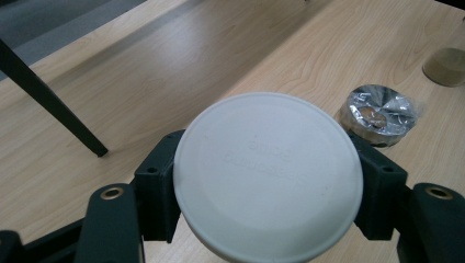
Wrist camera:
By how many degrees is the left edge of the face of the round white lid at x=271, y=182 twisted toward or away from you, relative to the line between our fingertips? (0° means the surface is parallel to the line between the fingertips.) 1 degree away.
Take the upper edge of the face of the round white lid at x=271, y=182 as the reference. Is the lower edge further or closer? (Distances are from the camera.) Closer.
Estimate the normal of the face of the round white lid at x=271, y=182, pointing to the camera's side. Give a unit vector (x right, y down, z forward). (-0.01, -0.48, -0.88)
